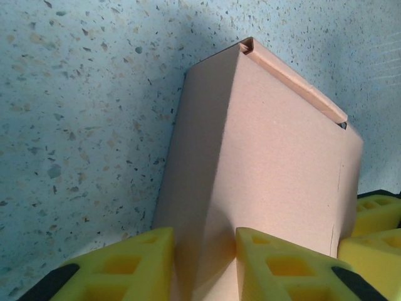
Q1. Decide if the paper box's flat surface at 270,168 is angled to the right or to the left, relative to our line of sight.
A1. right

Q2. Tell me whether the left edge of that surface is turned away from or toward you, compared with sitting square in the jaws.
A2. toward

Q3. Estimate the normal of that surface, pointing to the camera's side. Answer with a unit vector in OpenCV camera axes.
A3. x=0.61, y=0.01, z=-0.79

